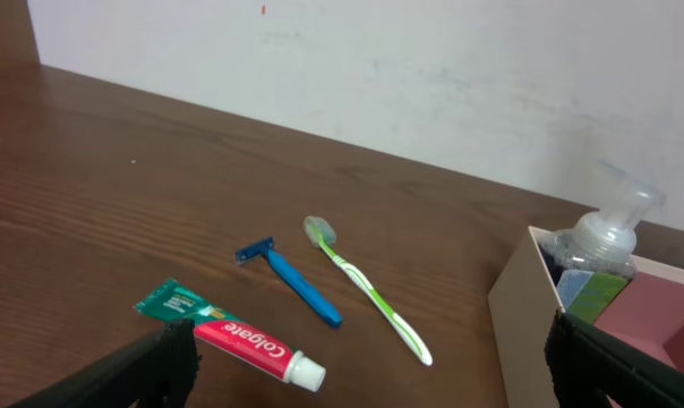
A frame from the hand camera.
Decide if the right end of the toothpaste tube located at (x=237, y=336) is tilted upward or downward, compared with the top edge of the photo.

down

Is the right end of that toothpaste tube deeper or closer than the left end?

closer

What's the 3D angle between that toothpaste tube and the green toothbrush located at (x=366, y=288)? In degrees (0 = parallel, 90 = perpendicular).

26°

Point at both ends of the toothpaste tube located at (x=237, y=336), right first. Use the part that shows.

(x=321, y=383) and (x=150, y=285)

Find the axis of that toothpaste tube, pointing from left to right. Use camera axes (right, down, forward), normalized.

x=0.87, y=0.34, z=-0.35

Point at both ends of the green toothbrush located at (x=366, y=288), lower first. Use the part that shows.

(x=433, y=361) and (x=303, y=220)

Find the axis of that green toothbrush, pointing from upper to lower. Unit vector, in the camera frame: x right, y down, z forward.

x=0.57, y=0.54, z=-0.62

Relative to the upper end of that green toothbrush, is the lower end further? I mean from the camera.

nope

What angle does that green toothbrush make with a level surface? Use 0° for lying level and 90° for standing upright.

0°

